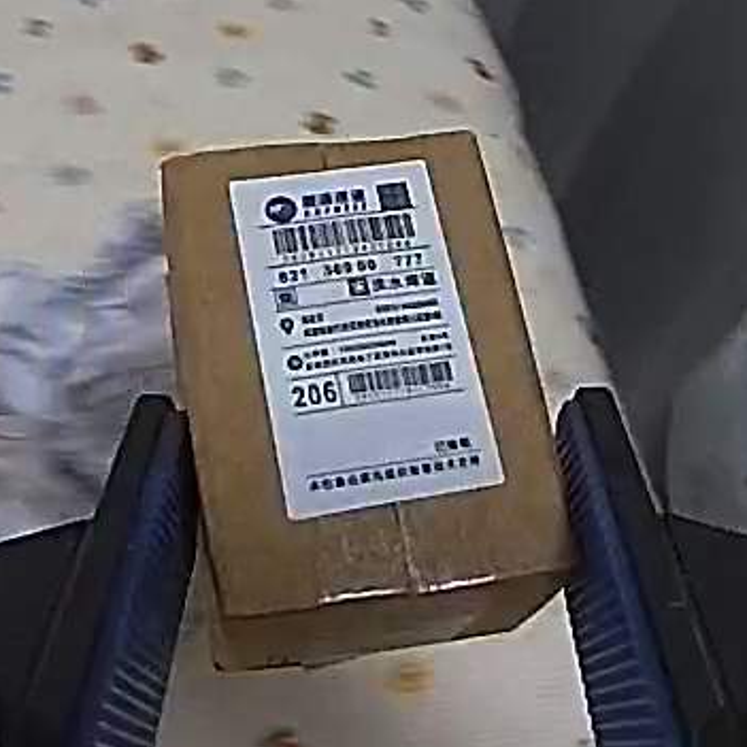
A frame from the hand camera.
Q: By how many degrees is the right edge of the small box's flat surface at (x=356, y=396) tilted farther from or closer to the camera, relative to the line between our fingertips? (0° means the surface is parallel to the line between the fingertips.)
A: farther by 2 deg
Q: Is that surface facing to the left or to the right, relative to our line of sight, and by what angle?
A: right by 2 deg
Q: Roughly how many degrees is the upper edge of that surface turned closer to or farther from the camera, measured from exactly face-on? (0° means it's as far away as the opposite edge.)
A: farther by 17 deg
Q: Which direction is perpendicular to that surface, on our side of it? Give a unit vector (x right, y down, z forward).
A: (0.05, -0.31, -0.95)
